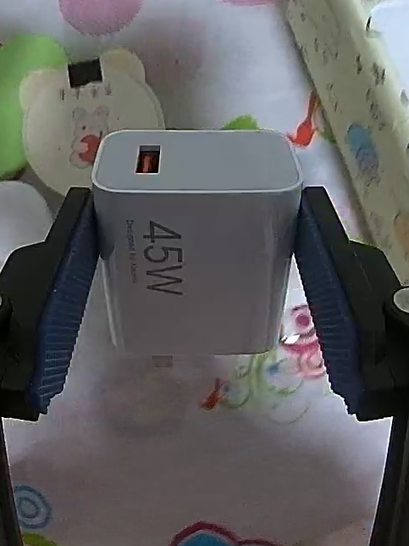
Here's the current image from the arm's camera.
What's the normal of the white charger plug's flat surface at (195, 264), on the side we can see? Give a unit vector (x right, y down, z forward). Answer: [0.00, 0.66, -0.75]
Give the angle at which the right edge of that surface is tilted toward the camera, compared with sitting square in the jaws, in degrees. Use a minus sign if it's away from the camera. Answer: 1
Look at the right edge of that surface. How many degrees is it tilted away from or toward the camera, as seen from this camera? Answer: Toward by 1°.
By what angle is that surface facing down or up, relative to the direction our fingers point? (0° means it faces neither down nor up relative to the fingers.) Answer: Down by 4°.
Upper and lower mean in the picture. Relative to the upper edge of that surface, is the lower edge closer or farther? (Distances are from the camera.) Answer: Farther.
